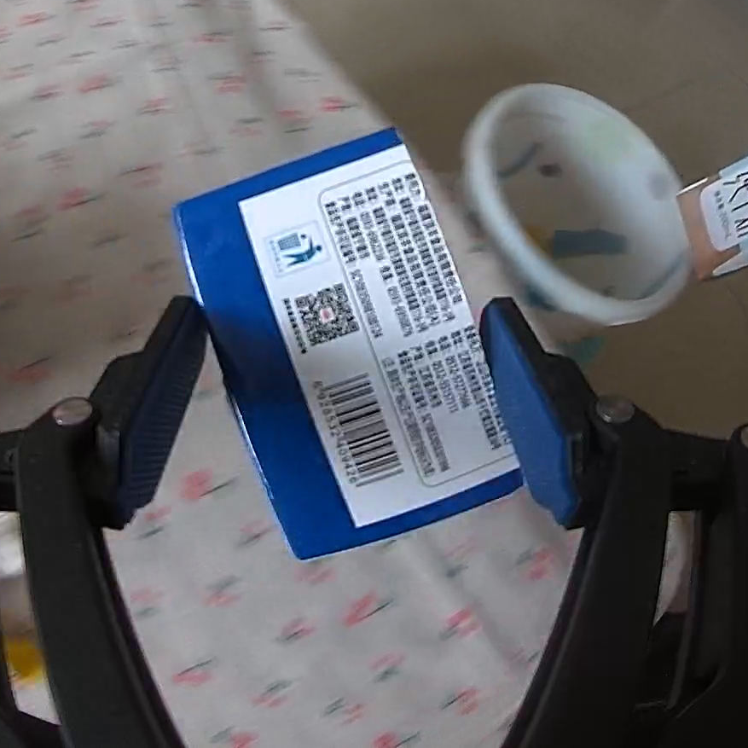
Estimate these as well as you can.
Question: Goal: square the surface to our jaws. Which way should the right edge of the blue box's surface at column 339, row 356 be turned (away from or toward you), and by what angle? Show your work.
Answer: Normal (right, down, forward): [0.02, 0.12, -0.99]
Line between the fingertips: [1.00, -0.01, 0.08]
Result: Turn it away from me by 3 degrees

